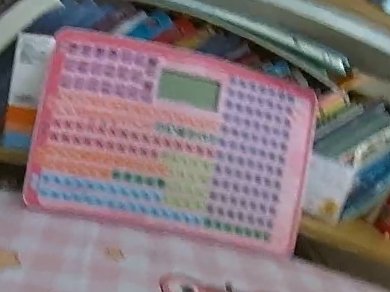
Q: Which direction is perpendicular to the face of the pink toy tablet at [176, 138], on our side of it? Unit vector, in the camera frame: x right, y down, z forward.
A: x=0.24, y=-0.16, z=-0.96
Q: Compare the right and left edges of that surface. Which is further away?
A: Right
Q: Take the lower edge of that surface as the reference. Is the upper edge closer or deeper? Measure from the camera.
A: Deeper
